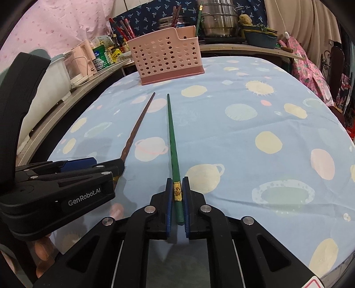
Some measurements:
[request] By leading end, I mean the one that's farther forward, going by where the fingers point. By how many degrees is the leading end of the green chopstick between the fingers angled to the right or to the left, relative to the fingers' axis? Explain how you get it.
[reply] Ends: upper (168,93); lower (181,225)
Axis, lower to upper (right, down, forward): x=-0.09, y=-0.66, z=0.74
Fingers: x=0.00, y=-0.22, z=0.97
Result: Left by 6°.
